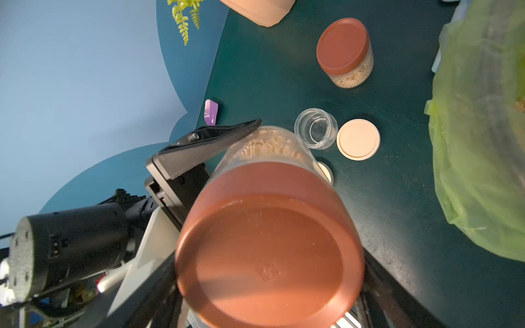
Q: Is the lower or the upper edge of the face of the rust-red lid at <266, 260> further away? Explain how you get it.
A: Normal (right, down, forward): [-0.03, 0.32, -0.95]
Result: lower
